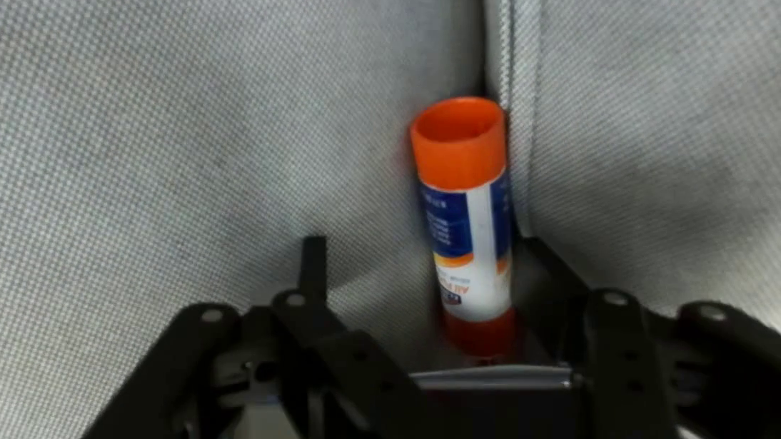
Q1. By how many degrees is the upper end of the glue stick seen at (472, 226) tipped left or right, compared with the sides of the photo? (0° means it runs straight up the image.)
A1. left by 4 degrees

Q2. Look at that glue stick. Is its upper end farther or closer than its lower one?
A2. closer

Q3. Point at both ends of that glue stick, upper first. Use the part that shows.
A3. (462, 96) and (482, 359)

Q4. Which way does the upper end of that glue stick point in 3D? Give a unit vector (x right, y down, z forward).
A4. (-0.15, -0.76, -0.63)

